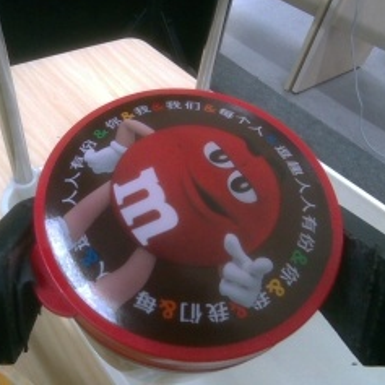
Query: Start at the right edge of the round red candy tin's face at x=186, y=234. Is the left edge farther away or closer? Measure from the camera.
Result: Closer.
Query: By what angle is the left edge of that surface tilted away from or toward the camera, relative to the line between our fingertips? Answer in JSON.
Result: {"direction": "toward", "degrees": 3}
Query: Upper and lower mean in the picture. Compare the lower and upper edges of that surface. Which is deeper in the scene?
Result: Upper.
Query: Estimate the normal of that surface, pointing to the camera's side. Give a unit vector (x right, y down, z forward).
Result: [0.19, -0.46, -0.87]
